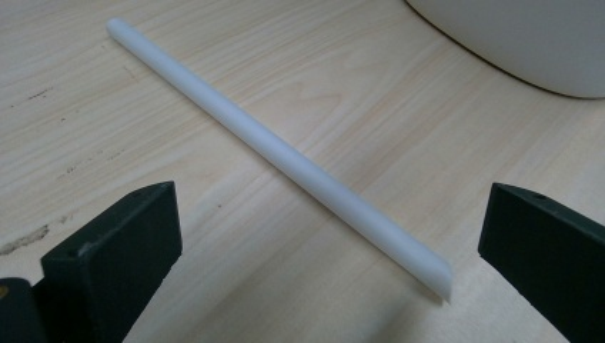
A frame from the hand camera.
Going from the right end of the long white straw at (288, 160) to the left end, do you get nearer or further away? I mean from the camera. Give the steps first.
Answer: Ends: left (108, 21); right (456, 289)
Axis, right to left (right, down, forward): [-0.75, -0.58, 0.33]
Result: Further away.
